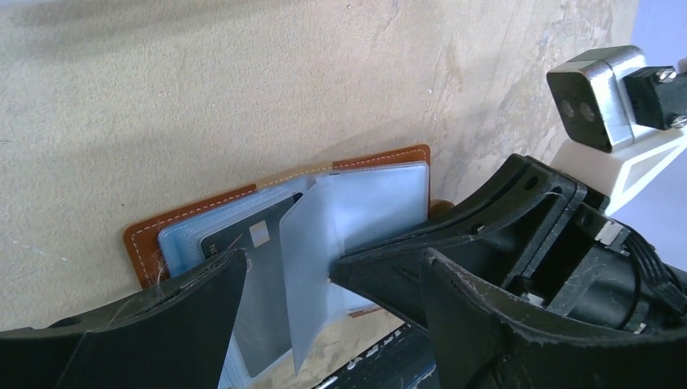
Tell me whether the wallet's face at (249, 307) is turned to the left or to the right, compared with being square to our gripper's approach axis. right
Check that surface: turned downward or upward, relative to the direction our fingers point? up
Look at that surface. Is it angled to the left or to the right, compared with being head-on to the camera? right
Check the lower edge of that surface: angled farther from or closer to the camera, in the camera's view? farther
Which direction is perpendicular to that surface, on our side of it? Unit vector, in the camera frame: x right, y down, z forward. [0.56, 0.26, -0.79]
